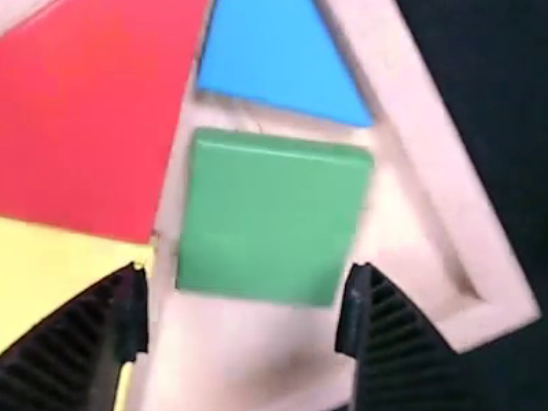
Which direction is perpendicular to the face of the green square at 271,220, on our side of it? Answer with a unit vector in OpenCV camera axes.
[0.11, 0.43, -0.89]
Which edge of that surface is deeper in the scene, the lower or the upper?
Lower
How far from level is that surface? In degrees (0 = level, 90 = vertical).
2 degrees
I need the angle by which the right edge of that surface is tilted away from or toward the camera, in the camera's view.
7 degrees away
